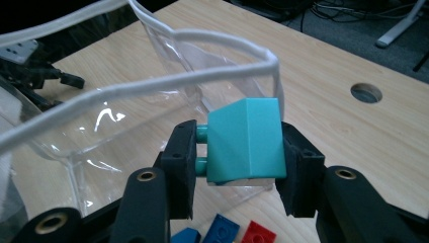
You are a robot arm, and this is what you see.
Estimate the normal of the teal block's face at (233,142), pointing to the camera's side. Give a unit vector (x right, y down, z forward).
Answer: [-0.63, -0.26, -0.73]
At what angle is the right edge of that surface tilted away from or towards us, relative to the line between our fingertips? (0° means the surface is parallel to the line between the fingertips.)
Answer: 39 deg towards
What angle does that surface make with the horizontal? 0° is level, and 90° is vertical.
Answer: 37 deg
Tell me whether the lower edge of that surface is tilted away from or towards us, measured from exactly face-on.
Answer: towards
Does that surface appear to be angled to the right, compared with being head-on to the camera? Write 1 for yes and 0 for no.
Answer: 0
